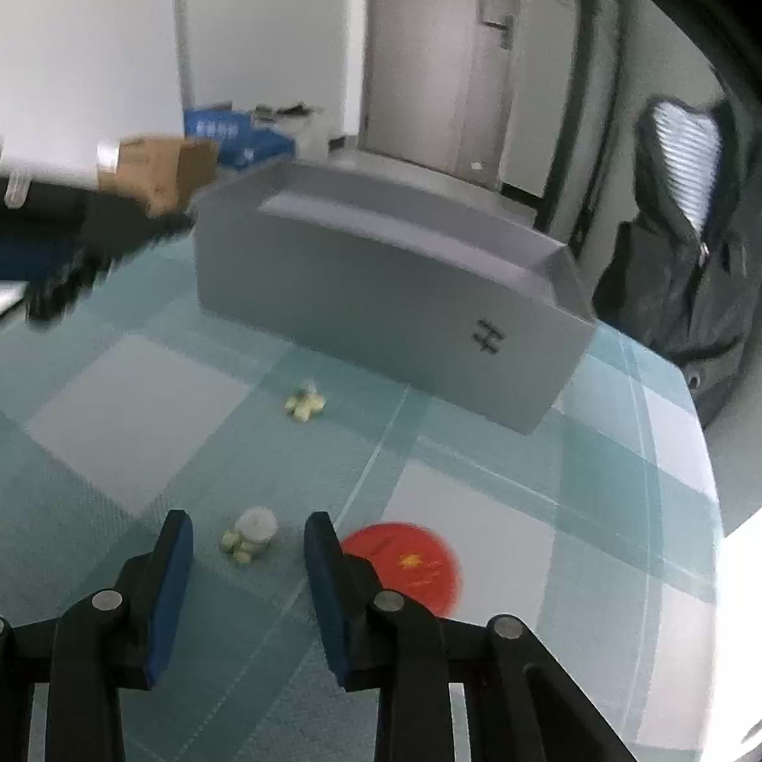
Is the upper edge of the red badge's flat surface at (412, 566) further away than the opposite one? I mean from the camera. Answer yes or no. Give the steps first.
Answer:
Normal (right, down, forward): x=0.14, y=-0.74, z=-0.66
Result: yes
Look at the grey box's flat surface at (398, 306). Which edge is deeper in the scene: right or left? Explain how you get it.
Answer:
Normal (right, down, forward): x=-0.28, y=0.60, z=-0.75
Result: left
